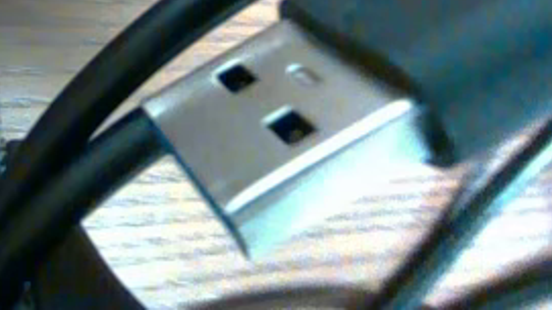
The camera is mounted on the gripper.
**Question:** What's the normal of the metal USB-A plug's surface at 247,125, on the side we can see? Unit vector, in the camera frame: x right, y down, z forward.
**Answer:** (-0.07, -0.51, -0.86)

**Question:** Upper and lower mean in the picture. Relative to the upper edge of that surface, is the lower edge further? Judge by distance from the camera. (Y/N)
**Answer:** N

